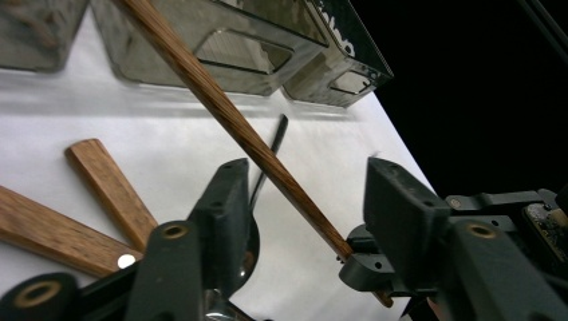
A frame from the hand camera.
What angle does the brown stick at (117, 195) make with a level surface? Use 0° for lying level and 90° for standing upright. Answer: 0 deg.
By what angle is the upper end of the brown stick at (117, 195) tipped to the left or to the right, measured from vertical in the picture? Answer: 36 deg left.
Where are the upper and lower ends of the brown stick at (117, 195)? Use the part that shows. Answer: (78, 142) and (152, 244)
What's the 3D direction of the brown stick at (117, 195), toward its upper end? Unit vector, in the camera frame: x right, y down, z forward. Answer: (-0.58, -0.82, -0.03)
